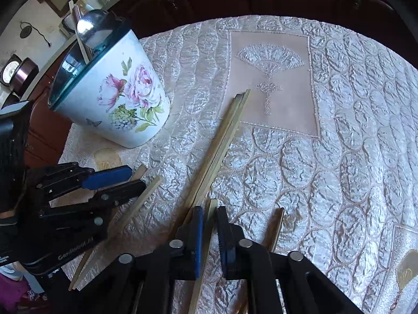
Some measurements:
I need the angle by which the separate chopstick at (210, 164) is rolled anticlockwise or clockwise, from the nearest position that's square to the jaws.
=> clockwise by 28 degrees
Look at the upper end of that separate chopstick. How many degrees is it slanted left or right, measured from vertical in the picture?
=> right by 26 degrees
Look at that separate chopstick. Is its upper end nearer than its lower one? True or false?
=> false
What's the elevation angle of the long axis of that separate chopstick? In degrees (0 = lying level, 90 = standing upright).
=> 0 degrees
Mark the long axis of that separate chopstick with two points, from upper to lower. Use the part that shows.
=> (246, 88) and (173, 240)
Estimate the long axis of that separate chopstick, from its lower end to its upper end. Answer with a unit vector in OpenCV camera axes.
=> (0.42, -0.87, 0.26)
